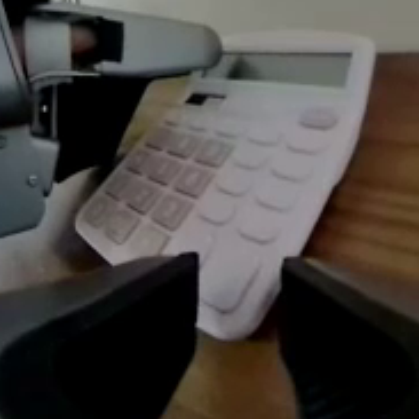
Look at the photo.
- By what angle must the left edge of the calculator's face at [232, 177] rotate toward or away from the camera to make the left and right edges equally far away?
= Turn it 29° toward the camera.
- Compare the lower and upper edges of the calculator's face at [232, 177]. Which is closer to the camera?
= The lower edge.
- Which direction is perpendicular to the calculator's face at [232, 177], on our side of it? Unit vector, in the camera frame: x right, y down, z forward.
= x=-0.47, y=-0.41, z=-0.78
